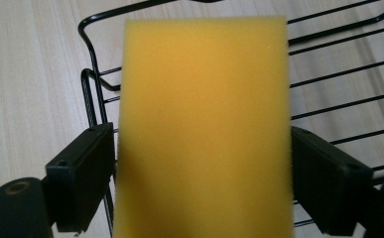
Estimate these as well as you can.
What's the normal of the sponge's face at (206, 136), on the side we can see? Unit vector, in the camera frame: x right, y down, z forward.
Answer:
(0.03, -0.14, -0.99)
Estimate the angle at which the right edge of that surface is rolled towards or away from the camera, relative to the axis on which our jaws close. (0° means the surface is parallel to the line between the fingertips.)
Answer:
3° towards
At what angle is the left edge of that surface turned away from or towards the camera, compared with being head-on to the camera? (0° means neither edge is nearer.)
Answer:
6° towards
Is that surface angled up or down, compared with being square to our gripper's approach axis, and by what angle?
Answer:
26° up
